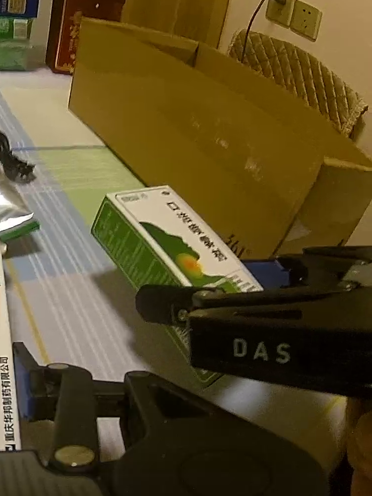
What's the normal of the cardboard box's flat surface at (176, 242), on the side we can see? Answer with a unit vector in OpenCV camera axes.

(0.44, -0.68, -0.58)

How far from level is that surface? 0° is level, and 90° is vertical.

3 deg.

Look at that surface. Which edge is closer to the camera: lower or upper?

Lower.

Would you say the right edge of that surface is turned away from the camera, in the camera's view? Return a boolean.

True

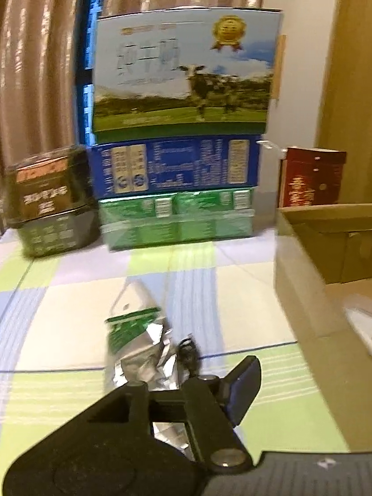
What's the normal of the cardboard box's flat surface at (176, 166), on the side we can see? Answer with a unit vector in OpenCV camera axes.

(-0.01, 0.52, -0.85)

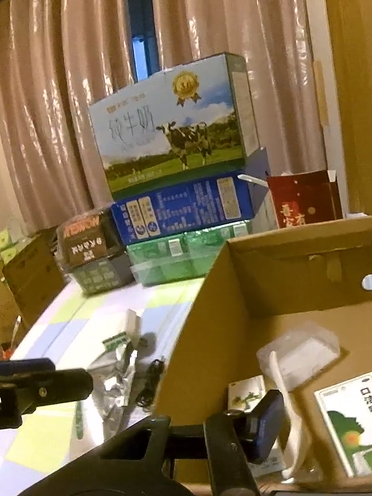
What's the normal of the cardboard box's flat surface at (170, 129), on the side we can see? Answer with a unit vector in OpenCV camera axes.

(-0.35, 0.46, -0.82)

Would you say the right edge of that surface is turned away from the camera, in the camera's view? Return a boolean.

False

